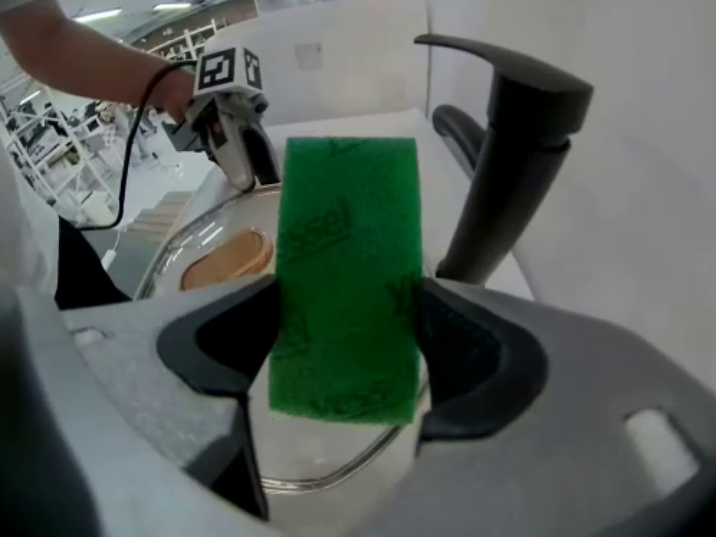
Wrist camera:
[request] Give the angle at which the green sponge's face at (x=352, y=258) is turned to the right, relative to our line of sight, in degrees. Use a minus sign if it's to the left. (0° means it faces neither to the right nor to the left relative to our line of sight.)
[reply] -1
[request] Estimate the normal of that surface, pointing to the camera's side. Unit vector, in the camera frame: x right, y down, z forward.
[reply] [0.00, 0.16, -0.99]
